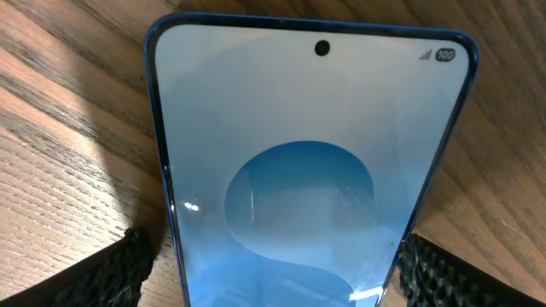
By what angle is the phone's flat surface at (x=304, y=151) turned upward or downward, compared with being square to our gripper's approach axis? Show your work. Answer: Normal (right, down, forward): (0.07, 0.47, -0.88)
Fingers: (0.01, -0.44, 0.90)
Result: 2° down.
